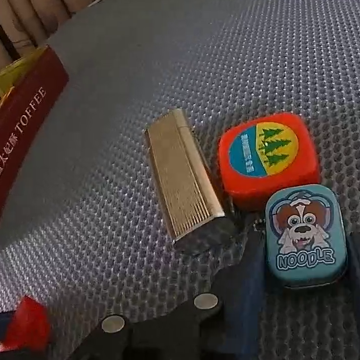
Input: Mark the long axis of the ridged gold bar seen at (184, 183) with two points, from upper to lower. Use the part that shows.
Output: (162, 112) and (210, 253)
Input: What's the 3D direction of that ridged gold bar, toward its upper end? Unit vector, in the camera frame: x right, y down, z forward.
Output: (-0.25, -0.74, 0.62)
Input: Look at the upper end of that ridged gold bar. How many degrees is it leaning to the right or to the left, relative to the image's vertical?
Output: left by 19°
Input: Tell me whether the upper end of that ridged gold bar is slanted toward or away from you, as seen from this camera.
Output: away
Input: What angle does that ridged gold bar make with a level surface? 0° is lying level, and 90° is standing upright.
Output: 5°
